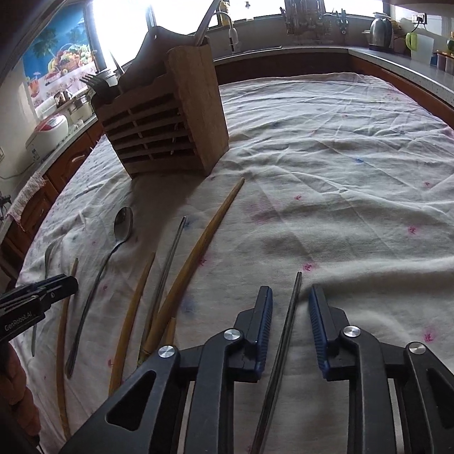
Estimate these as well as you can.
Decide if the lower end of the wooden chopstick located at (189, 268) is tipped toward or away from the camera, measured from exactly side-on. toward
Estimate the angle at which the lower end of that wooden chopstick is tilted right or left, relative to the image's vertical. 28° left
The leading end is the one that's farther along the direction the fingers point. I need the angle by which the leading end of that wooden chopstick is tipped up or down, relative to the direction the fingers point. 39° up
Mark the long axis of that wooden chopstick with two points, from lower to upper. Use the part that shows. (145, 361) and (244, 178)
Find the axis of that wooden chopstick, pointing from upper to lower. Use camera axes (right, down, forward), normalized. (-0.44, 0.75, -0.49)
